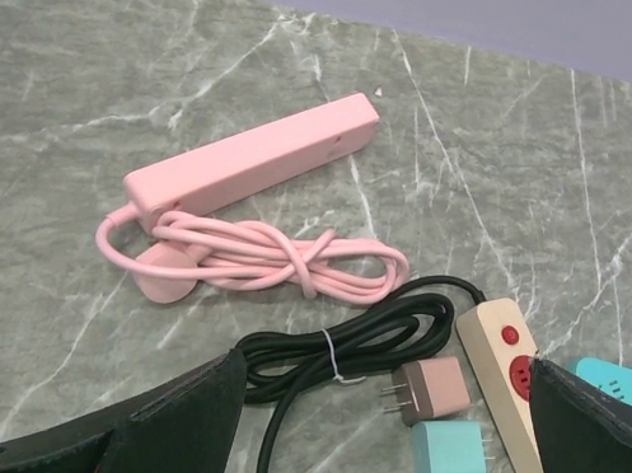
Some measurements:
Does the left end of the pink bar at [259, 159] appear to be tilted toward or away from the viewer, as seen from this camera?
toward

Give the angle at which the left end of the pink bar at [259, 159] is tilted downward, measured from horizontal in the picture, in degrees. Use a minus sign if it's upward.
21

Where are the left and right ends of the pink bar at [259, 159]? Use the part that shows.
[133, 208] and [377, 113]

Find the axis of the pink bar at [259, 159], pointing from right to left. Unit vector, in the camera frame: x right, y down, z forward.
[-0.78, 0.41, -0.47]

